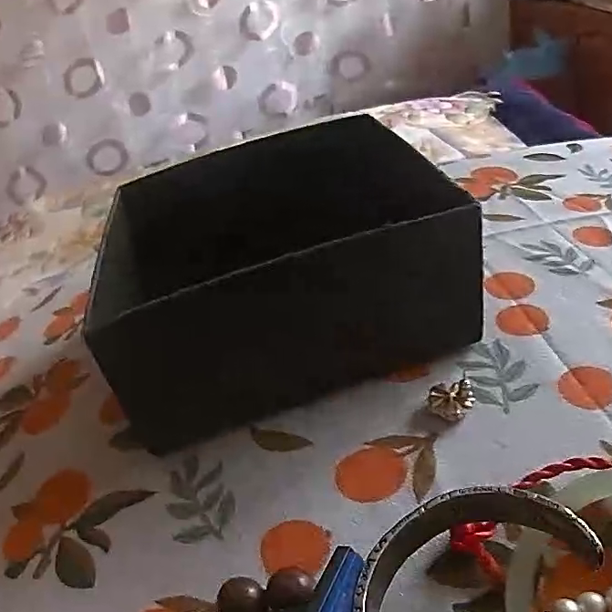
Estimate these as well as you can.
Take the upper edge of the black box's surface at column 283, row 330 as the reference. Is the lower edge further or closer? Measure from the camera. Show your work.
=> Normal (right, down, forward): [0.19, 0.53, -0.82]
Result: Further
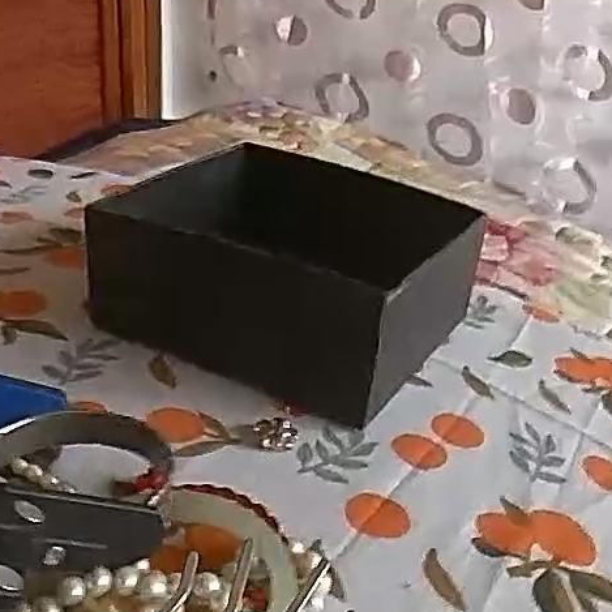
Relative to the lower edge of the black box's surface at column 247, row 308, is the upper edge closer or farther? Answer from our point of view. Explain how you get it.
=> Normal (right, down, forward): [-0.48, 0.36, -0.80]
Result: Closer
